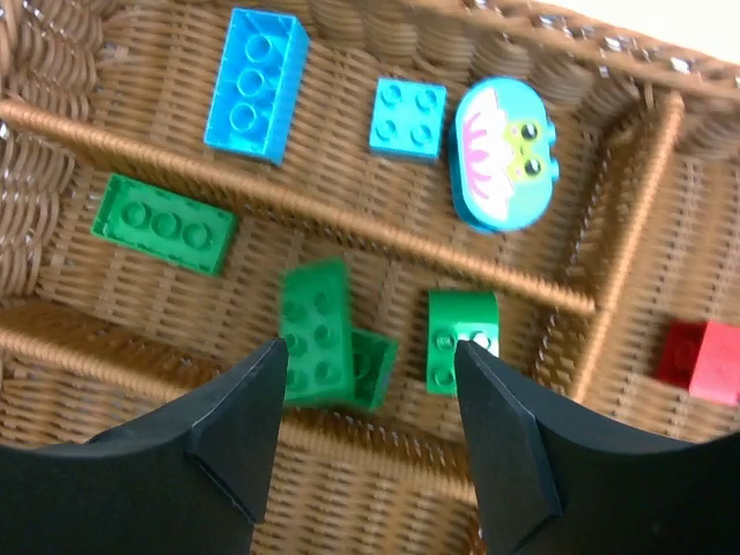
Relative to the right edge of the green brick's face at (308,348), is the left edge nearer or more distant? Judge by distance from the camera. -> more distant
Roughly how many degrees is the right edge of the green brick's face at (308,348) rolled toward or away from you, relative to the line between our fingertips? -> toward by 10 deg
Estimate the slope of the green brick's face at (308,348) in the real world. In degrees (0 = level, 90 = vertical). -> 15 deg
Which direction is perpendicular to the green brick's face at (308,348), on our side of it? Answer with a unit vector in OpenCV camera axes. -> x=-0.18, y=-0.23, z=-0.96
